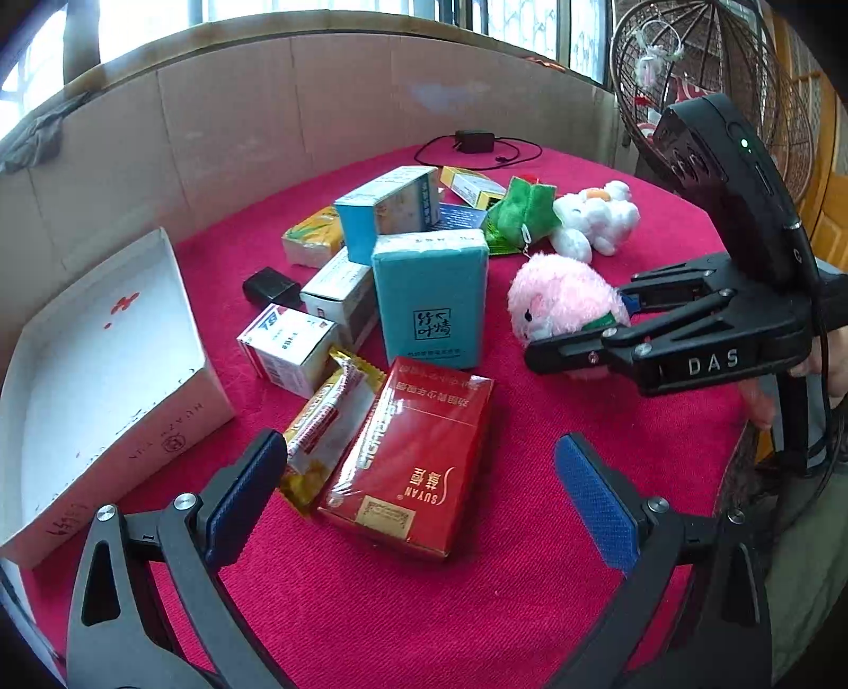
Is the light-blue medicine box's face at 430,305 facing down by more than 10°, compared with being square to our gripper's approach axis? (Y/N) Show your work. Normal (right, down, forward): (0.07, 0.63, -0.77)
Fingers: (-0.02, -0.26, 0.97)
Result: Y
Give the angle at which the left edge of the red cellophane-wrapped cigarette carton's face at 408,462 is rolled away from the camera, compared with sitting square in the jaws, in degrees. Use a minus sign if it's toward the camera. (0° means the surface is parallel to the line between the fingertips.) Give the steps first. Normal (right, down, forward): (0.02, -0.68, -0.73)
Line between the fingertips: (1.00, 0.01, 0.02)
Result: 0
